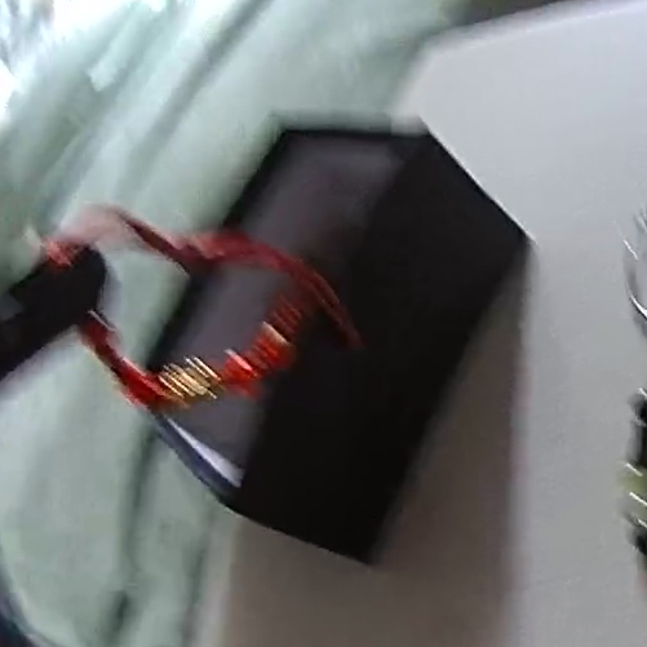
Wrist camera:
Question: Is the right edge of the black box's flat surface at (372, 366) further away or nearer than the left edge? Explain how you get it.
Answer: Normal (right, down, forward): [0.49, 0.21, -0.85]
Result: further away

